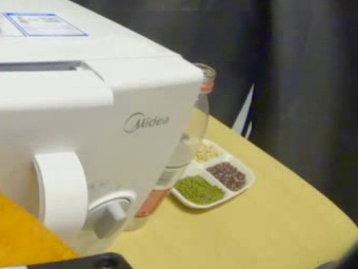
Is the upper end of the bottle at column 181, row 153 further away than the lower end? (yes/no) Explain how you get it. Ends: upper column 217, row 68; lower column 130, row 233
Axis, lower to upper (right, down, forward): (0.33, -0.83, -0.45)
Result: No
